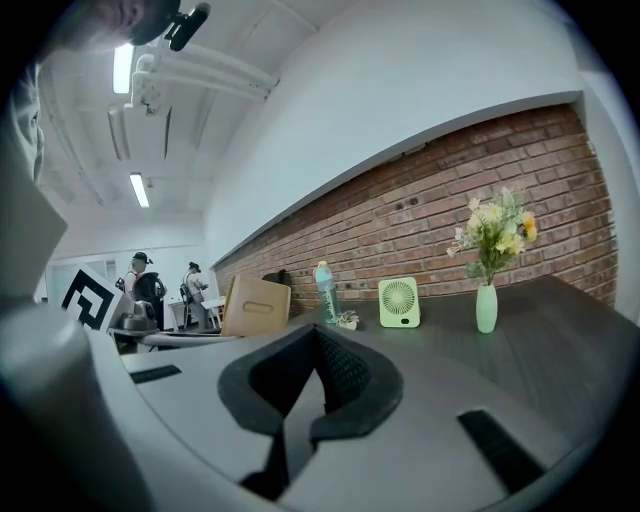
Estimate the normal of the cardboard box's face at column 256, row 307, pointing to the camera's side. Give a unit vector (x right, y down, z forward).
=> [0.53, -0.21, -0.82]
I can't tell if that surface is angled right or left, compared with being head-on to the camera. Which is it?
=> right
